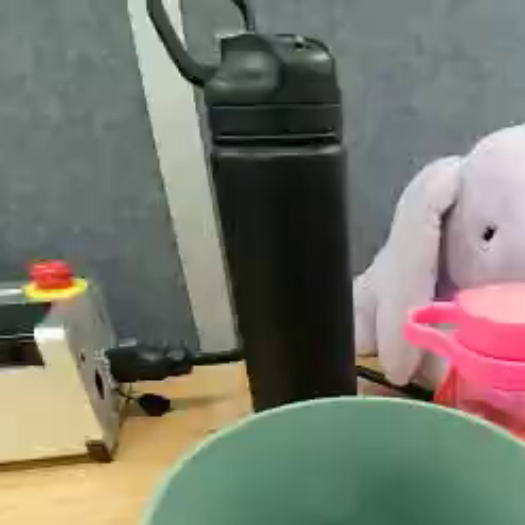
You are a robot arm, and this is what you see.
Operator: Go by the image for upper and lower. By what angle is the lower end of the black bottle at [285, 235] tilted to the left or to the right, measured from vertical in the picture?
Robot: 5° right
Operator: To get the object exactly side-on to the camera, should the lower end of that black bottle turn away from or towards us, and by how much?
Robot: Turn it 11° towards us
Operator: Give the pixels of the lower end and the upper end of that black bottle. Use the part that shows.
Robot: [301, 406] and [263, 1]
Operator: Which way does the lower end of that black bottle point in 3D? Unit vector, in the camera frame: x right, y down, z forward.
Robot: (0.08, 0.97, 0.21)
